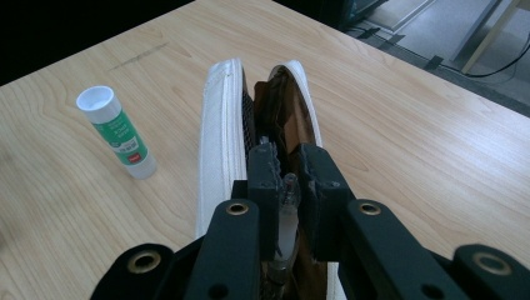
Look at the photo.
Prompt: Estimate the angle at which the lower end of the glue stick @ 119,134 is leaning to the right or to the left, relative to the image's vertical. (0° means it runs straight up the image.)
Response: 36 deg to the right

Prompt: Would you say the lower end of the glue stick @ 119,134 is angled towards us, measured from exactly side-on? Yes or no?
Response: no

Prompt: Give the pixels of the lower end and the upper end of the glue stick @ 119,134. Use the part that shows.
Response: 149,176 and 86,88

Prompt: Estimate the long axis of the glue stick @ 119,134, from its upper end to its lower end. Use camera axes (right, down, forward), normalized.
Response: x=0.04, y=0.60, z=0.80

